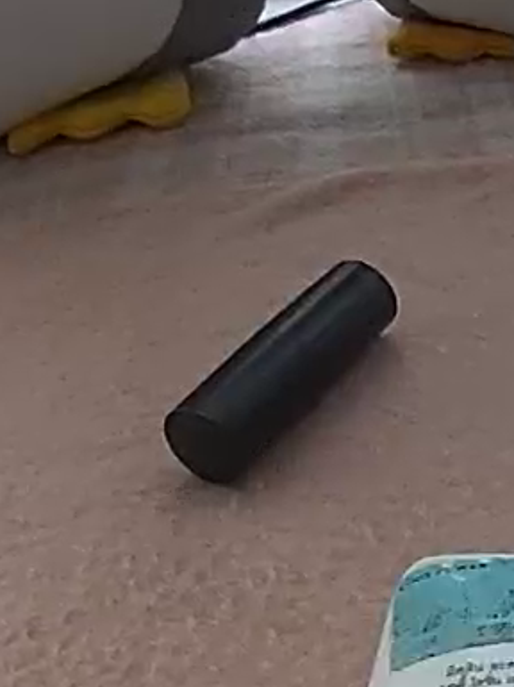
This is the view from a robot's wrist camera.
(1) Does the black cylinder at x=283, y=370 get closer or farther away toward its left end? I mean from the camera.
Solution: Closer.
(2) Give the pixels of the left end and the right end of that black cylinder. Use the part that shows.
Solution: x=186, y=468 and x=384, y=277
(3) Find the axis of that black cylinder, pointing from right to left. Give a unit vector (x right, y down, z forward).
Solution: [-0.60, 0.56, -0.57]
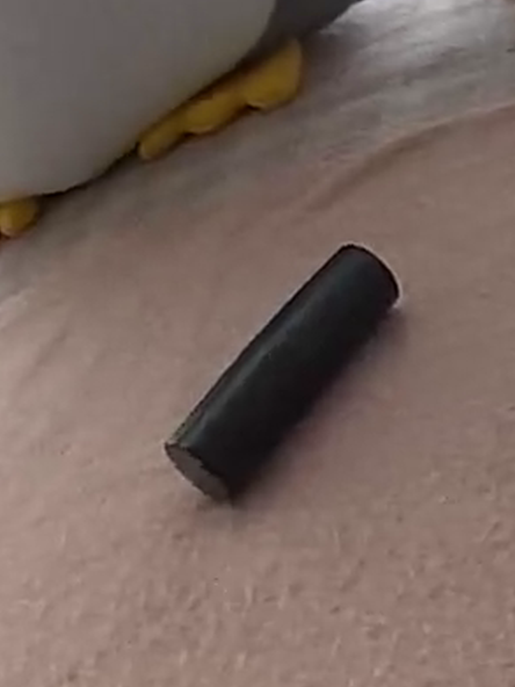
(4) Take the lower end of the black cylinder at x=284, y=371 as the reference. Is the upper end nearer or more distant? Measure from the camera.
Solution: More distant.
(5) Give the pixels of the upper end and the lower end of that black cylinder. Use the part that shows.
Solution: x=381, y=261 and x=195, y=486
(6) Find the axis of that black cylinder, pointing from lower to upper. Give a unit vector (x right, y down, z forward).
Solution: [0.63, -0.71, 0.32]
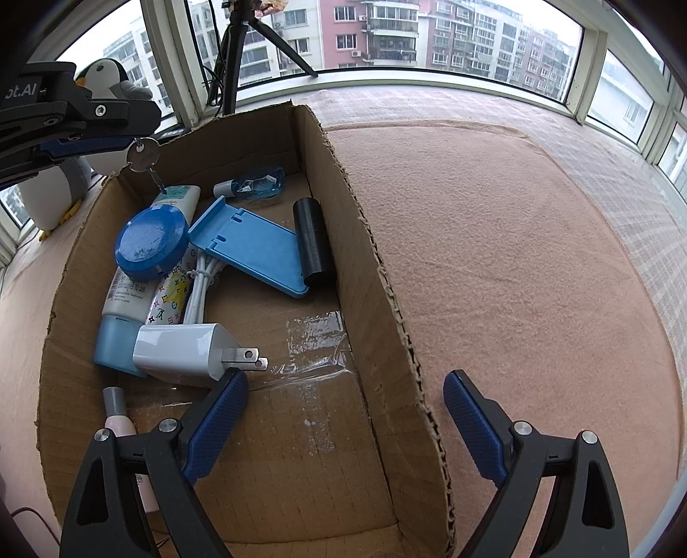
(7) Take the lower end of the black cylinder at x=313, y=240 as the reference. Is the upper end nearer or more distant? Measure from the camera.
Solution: More distant.
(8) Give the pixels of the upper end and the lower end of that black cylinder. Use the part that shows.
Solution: x=305, y=197 and x=321, y=284
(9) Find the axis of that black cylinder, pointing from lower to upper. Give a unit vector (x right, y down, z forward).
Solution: [-0.21, -0.89, 0.41]
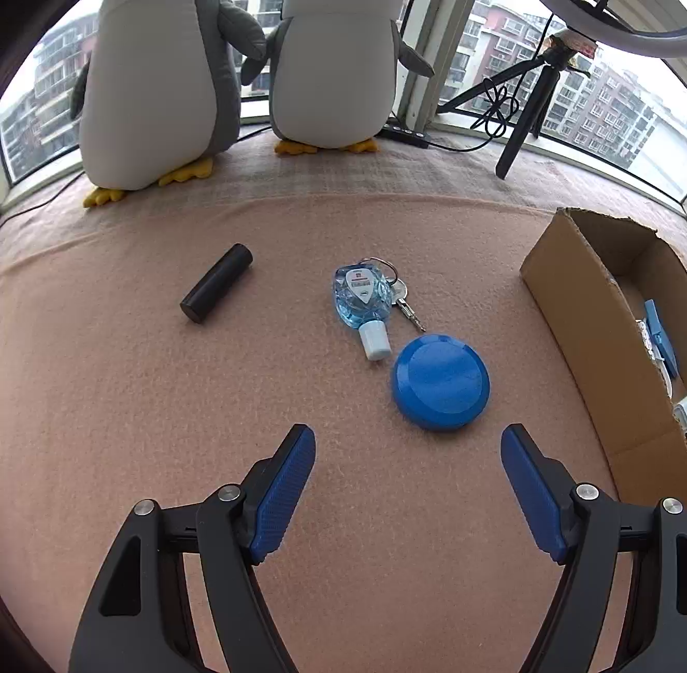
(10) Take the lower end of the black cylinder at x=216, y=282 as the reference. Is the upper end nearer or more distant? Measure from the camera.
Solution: More distant.
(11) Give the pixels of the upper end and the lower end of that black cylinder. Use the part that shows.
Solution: x=246, y=248 and x=189, y=318
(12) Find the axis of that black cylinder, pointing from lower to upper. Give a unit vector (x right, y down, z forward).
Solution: [0.44, -0.78, 0.45]
